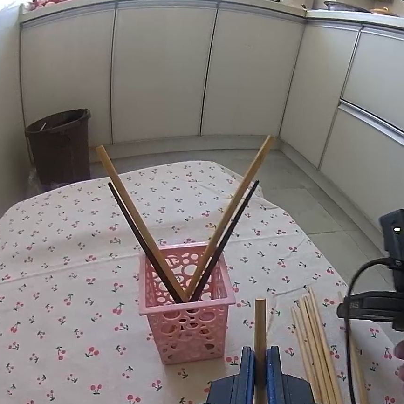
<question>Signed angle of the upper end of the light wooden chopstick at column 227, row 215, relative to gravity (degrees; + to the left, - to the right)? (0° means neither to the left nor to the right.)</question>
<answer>-24</answer>
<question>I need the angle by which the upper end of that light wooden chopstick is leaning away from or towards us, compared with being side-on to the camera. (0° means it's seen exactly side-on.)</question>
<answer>4 degrees towards us</answer>
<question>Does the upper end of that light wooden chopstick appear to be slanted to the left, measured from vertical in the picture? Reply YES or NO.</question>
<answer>NO</answer>
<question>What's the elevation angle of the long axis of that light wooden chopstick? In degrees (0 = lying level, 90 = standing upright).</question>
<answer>53 degrees</answer>
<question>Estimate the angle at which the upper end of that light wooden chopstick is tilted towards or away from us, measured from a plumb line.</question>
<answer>31 degrees away from us</answer>
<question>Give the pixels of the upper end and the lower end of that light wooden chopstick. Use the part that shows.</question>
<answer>column 272, row 136 and column 186, row 297</answer>
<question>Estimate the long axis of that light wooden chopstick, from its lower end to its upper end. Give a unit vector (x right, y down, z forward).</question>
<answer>(0.45, -0.89, -0.06)</answer>
